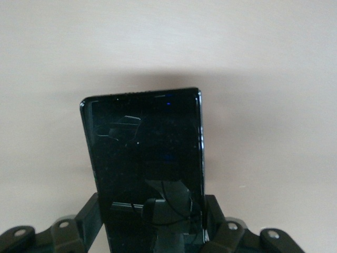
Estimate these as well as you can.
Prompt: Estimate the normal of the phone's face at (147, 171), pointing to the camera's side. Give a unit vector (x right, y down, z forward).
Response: x=-0.08, y=0.24, z=-0.97

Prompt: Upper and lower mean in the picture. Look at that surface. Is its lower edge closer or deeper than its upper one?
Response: Deeper

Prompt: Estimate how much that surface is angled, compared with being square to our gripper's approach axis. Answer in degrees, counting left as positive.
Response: 5

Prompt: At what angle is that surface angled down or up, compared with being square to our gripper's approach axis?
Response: Down by 8 deg

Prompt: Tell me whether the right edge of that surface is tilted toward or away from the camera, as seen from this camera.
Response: Toward the camera

